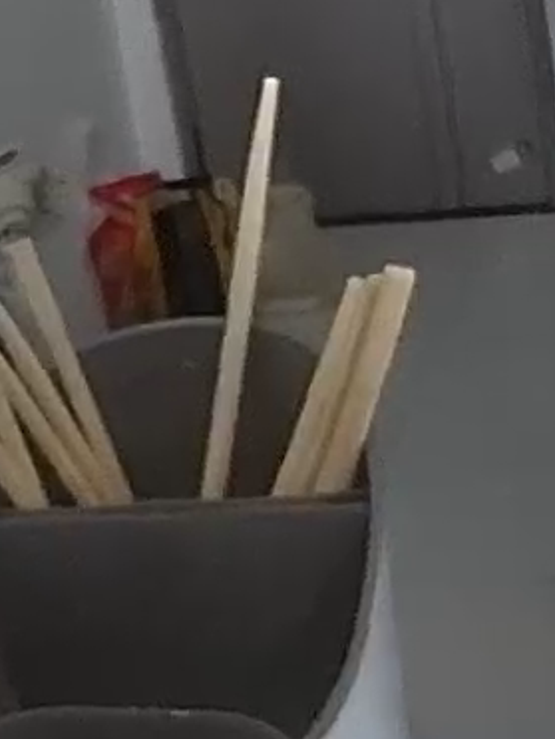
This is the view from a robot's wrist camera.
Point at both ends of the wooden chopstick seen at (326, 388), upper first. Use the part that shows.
(364, 274) and (286, 501)
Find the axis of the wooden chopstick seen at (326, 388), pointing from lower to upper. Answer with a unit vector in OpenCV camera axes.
(0.28, -0.86, -0.43)
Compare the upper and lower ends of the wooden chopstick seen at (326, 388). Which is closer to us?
the upper end
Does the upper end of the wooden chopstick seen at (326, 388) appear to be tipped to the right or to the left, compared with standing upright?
to the right
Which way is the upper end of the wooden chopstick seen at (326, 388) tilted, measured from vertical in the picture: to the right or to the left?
to the right
